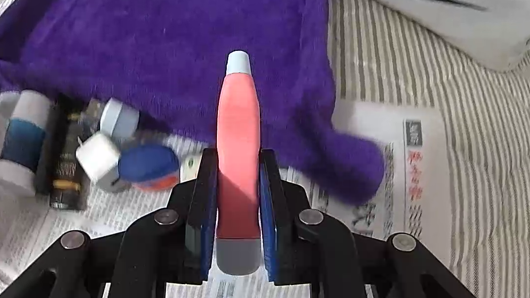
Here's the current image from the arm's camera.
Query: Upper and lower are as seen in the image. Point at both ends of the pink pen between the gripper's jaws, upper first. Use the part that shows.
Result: (237, 51) and (239, 275)
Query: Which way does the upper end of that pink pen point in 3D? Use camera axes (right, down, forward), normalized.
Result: (-0.03, -0.99, 0.12)
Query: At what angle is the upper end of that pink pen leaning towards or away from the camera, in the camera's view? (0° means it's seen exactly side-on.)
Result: away from the camera by 5 deg
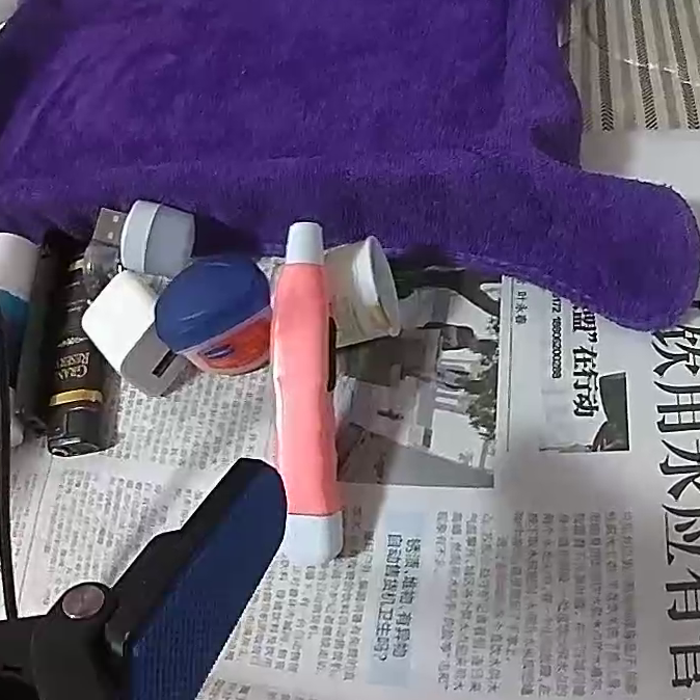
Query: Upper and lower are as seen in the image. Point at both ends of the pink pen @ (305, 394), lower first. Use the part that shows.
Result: (319, 565) and (303, 222)
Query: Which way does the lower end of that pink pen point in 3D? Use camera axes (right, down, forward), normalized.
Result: (0.03, 1.00, -0.04)
